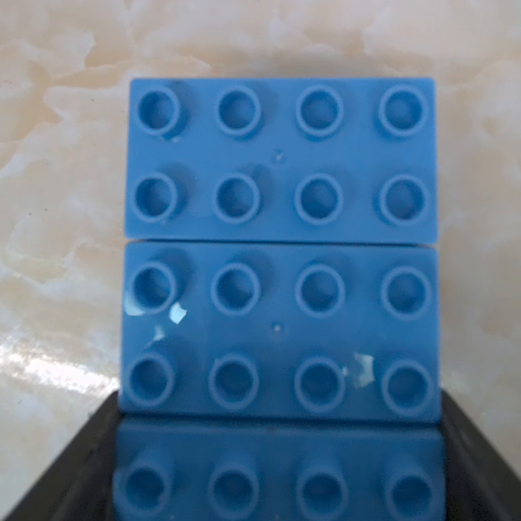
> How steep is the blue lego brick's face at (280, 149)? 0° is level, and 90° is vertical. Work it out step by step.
Normal (right, down, forward): (-0.08, 0.07, -0.99)
Up: (-0.07, 0.09, -0.99)
Result: 1 degree
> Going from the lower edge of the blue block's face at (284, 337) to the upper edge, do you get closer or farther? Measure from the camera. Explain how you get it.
Normal (right, down, forward): (-0.06, 0.08, -1.00)
Result: closer
